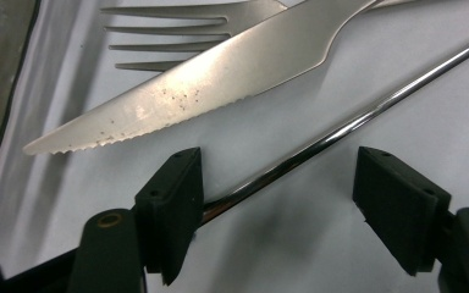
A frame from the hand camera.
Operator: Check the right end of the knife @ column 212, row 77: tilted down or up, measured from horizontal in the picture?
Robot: Up
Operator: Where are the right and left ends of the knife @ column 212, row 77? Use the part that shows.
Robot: column 381, row 0 and column 31, row 161
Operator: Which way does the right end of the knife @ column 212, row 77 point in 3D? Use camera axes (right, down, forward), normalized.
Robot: (0.90, -0.43, -0.03)
